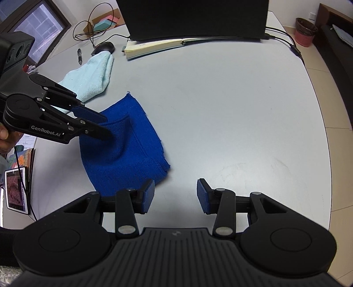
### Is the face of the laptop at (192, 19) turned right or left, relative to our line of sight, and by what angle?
3° left.

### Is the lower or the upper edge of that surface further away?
Lower.

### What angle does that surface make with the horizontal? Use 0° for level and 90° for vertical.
88°.

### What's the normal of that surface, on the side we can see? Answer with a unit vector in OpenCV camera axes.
(-0.12, 0.93, -0.35)

